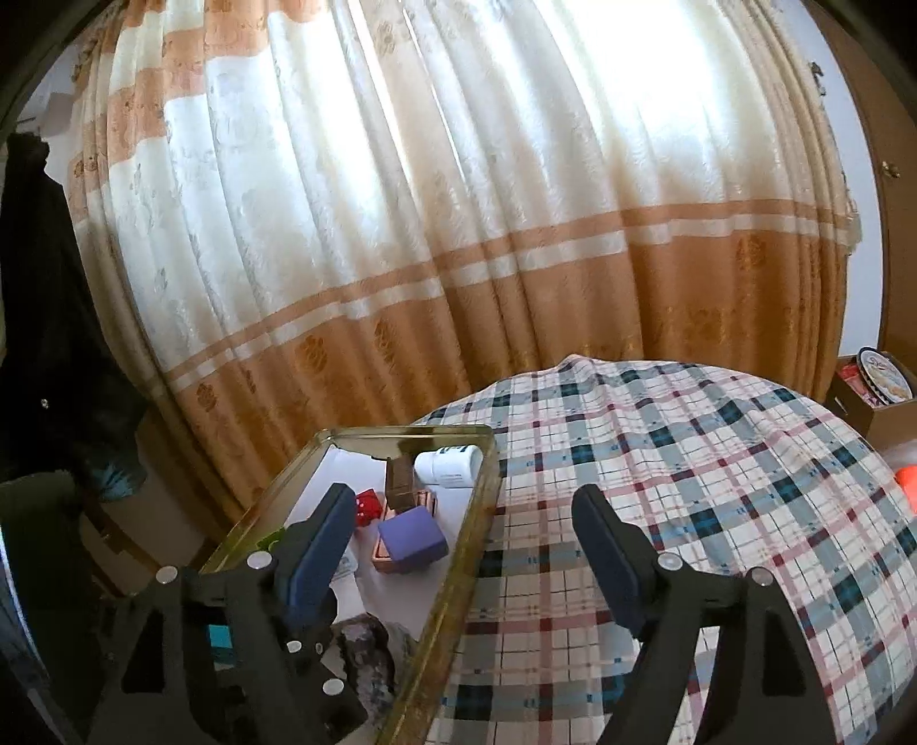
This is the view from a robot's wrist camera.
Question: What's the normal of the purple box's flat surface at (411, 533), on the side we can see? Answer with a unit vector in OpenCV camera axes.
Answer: x=-0.15, y=-0.87, z=-0.47

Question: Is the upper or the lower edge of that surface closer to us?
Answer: Lower.

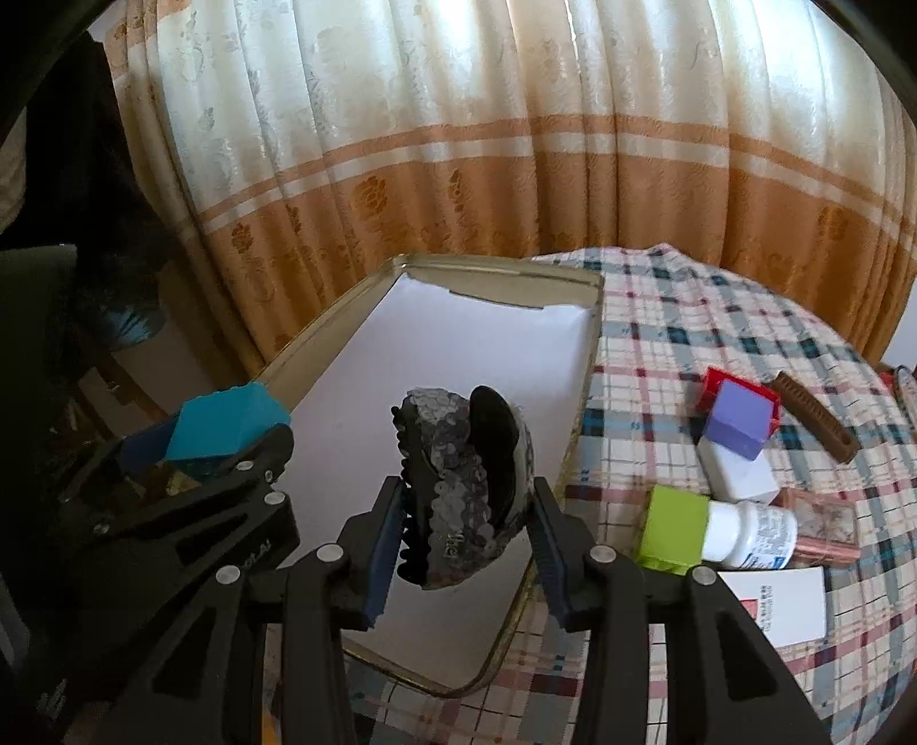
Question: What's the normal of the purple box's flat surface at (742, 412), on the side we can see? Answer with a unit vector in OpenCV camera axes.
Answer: x=-0.18, y=-0.74, z=-0.65

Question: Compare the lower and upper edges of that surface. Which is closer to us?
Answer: Lower.

